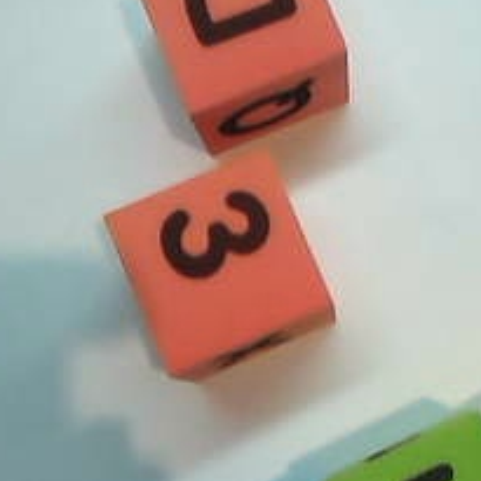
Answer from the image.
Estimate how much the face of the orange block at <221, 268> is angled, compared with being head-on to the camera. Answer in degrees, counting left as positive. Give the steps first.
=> Normal (right, down, forward): (-0.10, -0.16, -0.98)
Result: 7
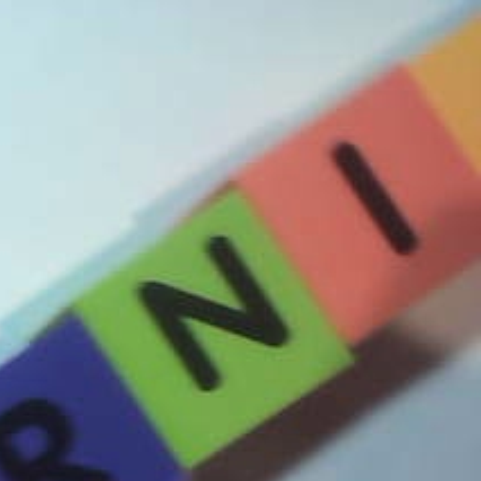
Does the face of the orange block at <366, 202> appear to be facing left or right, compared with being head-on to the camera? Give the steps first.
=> Normal (right, down, forward): (0.38, -0.23, -0.90)
Result: Right
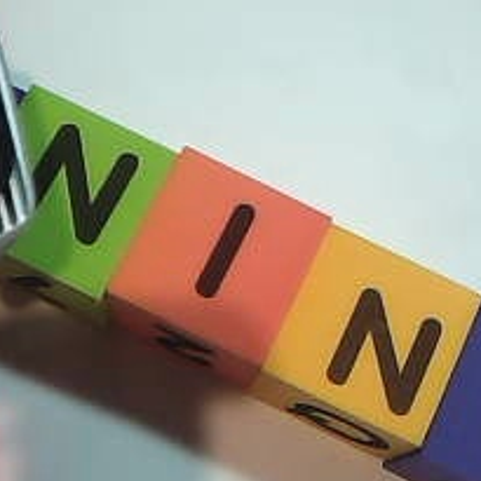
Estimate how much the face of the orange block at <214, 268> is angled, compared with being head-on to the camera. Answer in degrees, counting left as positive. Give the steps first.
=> Normal (right, down, forward): (0.10, -0.25, -0.96)
Result: -5
